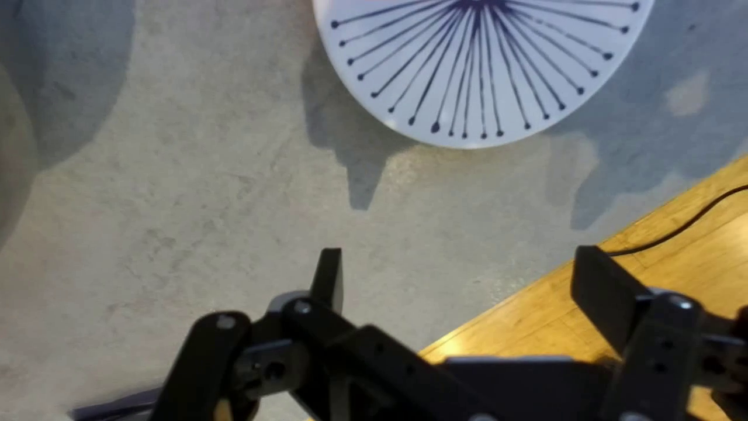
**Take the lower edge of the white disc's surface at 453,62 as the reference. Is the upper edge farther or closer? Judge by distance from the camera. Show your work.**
Normal (right, down, forward): [-0.11, 0.49, -0.86]
Result: closer

